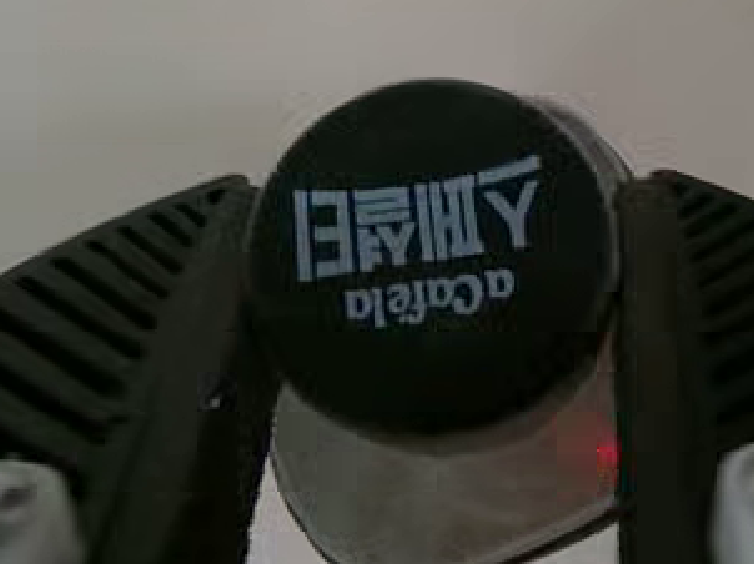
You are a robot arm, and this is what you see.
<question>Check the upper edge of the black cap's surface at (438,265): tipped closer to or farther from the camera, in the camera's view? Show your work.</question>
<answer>Normal (right, down, forward): (-0.17, -0.23, -0.96)
Result: Farther from the camera.</answer>
